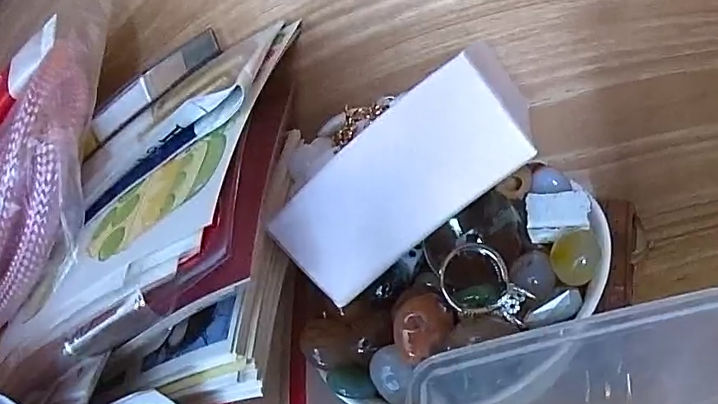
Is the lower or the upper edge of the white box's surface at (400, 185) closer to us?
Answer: the upper edge
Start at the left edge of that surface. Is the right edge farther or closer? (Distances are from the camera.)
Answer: closer
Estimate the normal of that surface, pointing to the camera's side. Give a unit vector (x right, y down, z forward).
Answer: x=-0.20, y=0.41, z=-0.89
